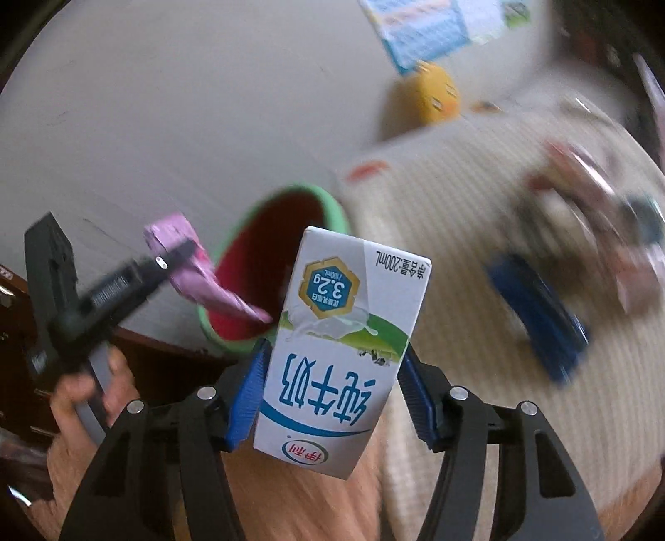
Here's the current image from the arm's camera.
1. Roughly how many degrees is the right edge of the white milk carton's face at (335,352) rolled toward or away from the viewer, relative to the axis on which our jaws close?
7 deg toward the viewer
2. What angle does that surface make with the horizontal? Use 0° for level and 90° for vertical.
32 deg
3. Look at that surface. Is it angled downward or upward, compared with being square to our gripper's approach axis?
upward
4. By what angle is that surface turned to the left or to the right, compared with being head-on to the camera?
7 deg to the left
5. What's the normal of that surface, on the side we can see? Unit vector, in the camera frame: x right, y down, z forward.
x=-0.13, y=-0.03, z=-0.99
